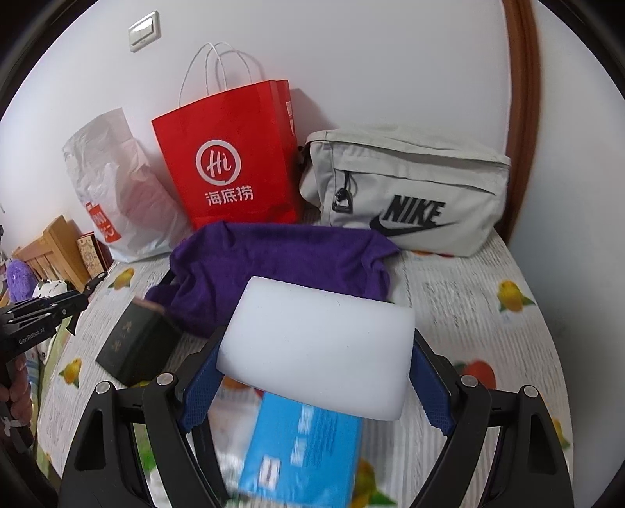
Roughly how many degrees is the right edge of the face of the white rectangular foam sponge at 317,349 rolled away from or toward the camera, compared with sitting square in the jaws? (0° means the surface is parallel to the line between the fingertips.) toward by 2 deg
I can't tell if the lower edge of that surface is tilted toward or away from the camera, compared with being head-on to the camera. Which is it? toward
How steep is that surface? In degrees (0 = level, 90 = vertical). 15 deg
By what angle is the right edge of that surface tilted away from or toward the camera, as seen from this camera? toward by 2 deg
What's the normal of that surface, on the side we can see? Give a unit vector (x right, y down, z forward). (-0.05, -0.57, -0.82)
